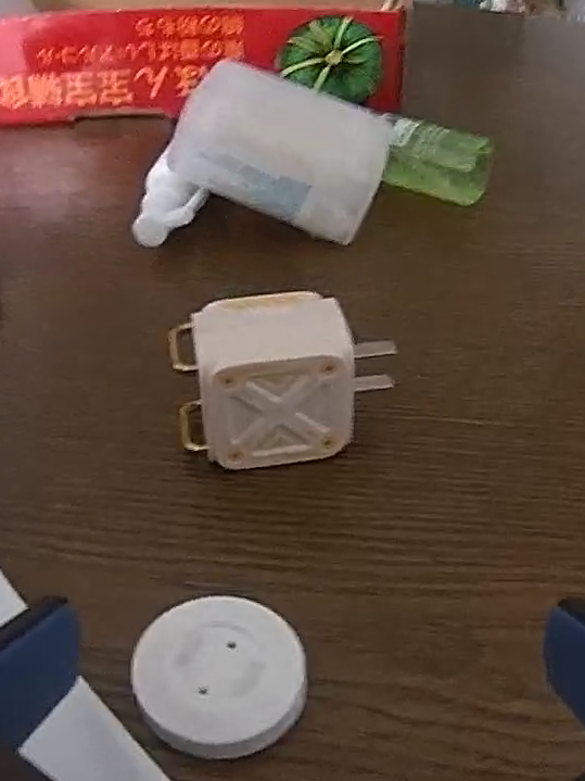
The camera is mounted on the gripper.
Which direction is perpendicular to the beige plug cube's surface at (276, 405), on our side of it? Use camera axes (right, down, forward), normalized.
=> (0.16, 0.62, -0.77)
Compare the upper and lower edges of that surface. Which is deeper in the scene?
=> Lower
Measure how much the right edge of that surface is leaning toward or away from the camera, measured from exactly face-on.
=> Away by 11°
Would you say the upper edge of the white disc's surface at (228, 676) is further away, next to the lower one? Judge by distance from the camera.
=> Yes
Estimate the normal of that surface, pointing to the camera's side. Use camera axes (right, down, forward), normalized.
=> (-0.01, -0.75, -0.66)
